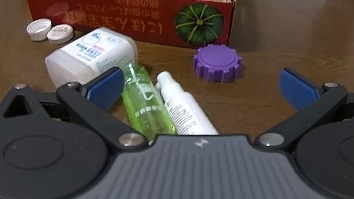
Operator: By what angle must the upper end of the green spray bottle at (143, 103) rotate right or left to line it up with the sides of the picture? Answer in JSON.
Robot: {"turn": "right", "degrees": 23}
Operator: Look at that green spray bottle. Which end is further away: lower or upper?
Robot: Upper
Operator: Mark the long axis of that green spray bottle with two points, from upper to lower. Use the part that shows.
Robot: (128, 64) and (160, 140)
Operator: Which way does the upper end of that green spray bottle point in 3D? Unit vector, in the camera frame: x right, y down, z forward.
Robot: [-0.39, -0.71, 0.59]
